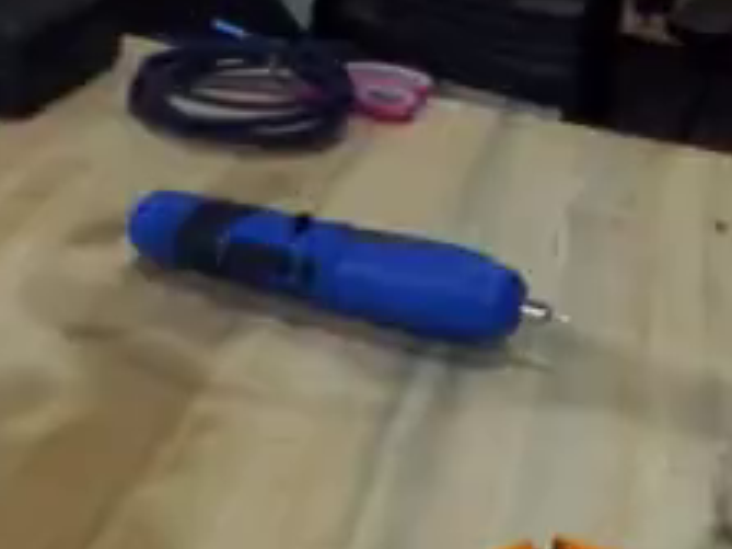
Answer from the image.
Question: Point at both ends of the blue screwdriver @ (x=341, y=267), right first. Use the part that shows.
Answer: (x=551, y=322) and (x=131, y=213)

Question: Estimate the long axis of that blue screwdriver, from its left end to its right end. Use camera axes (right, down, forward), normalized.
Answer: [0.94, 0.25, -0.22]

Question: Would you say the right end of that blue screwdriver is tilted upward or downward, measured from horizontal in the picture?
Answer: Down

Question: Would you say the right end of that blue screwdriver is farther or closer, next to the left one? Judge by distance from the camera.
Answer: Closer

